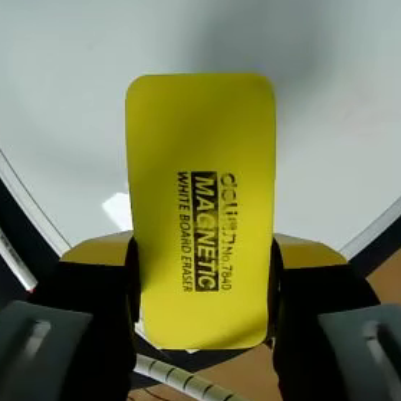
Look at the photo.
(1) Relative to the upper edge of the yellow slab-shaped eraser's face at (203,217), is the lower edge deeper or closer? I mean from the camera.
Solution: Deeper.
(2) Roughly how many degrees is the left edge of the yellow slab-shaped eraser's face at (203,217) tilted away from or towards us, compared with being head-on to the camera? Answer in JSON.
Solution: {"direction": "towards", "degrees": 2}
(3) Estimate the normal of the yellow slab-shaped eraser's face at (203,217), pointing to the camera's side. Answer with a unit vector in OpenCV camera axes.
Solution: [0.02, 0.24, -0.97]
